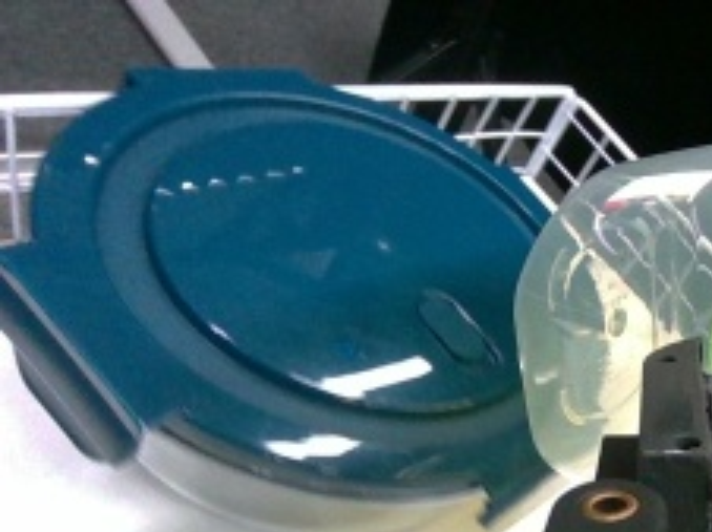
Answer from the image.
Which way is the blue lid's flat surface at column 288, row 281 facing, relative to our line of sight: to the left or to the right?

Right.

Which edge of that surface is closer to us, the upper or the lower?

Lower.

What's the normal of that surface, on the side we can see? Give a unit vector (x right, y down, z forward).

x=0.30, y=-0.65, z=-0.70

